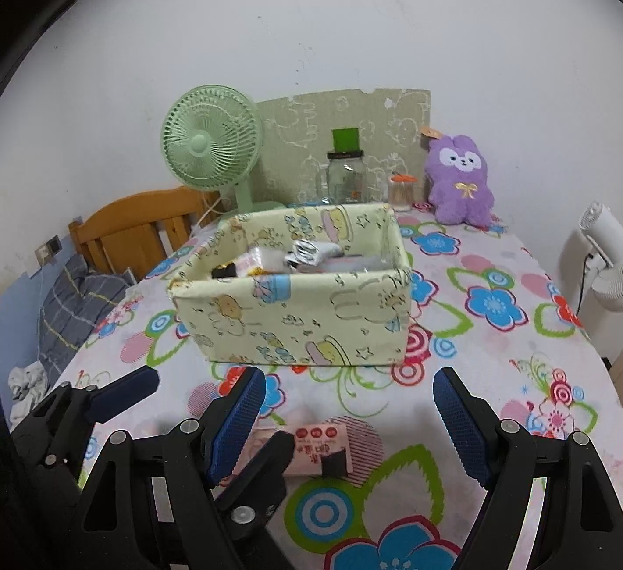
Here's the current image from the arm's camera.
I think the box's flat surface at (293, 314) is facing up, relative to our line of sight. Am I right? No.
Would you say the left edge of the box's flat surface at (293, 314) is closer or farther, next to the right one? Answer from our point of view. Farther.
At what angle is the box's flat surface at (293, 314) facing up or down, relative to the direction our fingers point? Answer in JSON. {"direction": "down", "degrees": 24}
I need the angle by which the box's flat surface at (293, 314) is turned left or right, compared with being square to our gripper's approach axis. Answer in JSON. {"direction": "left", "degrees": 1}
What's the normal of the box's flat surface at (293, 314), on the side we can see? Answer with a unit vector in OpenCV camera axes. (-0.12, 0.58, -0.81)
